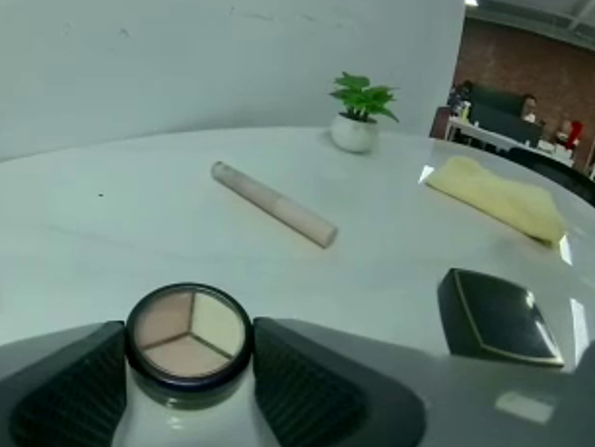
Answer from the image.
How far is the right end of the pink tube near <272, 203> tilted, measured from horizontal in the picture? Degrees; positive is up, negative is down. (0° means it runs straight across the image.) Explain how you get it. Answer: Ends: right <334, 241>; left <212, 167>
Result: -31
